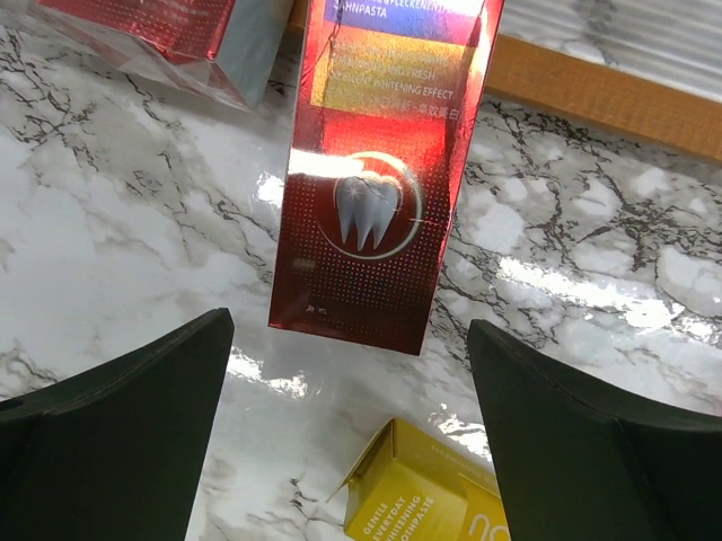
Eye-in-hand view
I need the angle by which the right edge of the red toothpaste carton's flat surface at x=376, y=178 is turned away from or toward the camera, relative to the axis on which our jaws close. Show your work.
Normal (right, down, forward): x=-0.06, y=0.27, z=-0.96
Line between the fingertips: x=1.00, y=0.00, z=-0.01
Result: 3° toward
